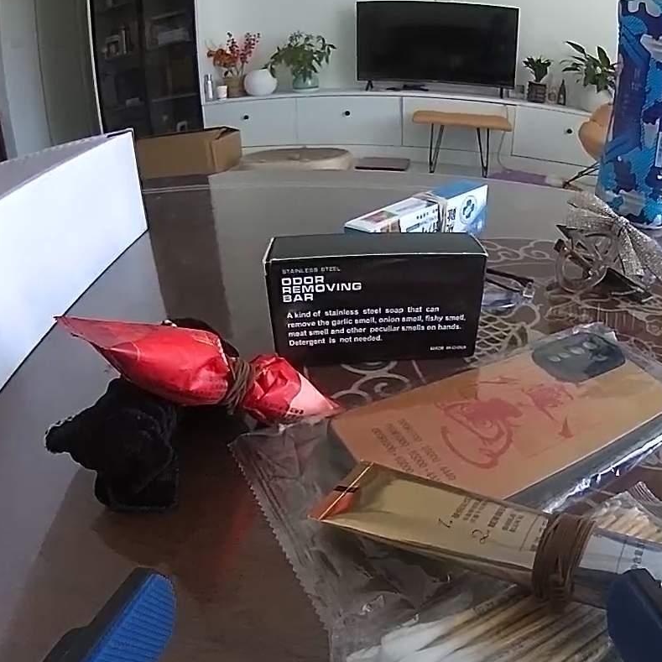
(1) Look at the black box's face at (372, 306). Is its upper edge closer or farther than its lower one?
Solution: closer
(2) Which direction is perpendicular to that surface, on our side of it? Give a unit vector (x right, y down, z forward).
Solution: x=0.04, y=0.50, z=-0.87
